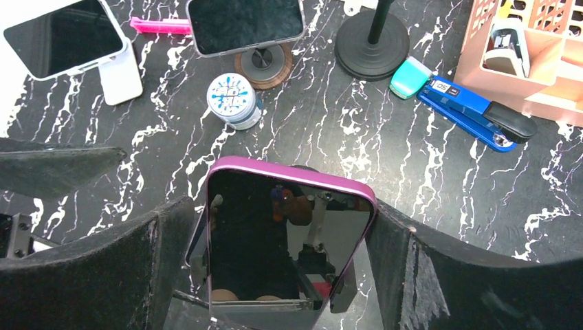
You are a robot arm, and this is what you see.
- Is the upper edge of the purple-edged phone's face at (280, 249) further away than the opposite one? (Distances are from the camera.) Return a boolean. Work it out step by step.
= Normal (right, down, forward): [-0.07, 0.59, -0.80]
Result: False
